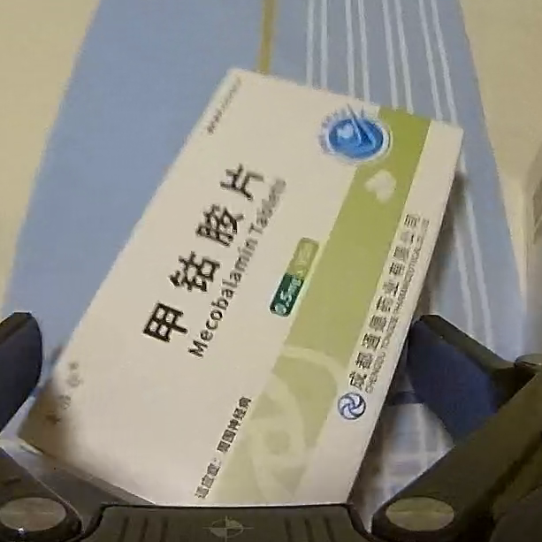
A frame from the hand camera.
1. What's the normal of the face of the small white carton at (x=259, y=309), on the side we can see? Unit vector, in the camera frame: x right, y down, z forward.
(0.04, -0.43, -0.90)
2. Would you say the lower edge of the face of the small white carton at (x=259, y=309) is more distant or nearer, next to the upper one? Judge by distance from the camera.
Nearer.
